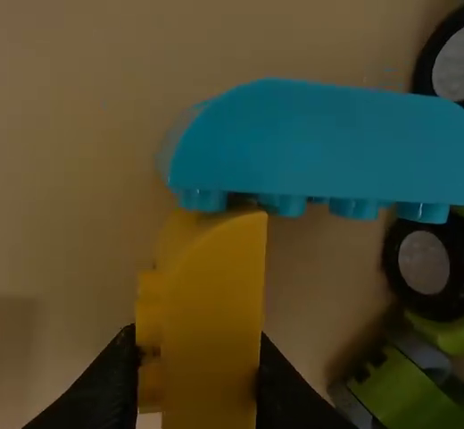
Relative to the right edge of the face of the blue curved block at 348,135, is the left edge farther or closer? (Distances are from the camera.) Closer.
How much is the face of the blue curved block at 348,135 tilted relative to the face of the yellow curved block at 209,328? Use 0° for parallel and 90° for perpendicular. 4°.
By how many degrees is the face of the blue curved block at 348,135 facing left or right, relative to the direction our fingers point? 6° right.
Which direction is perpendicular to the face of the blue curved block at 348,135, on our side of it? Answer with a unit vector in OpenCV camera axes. [0.23, 0.16, -0.96]
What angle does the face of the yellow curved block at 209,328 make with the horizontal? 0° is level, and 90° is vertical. 7°.
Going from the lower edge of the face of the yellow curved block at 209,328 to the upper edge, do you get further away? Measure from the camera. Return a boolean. False
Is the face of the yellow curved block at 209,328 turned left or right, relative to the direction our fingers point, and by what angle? 3° right.
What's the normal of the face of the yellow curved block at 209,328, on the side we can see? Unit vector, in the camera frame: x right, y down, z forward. [0.17, 0.15, -0.97]
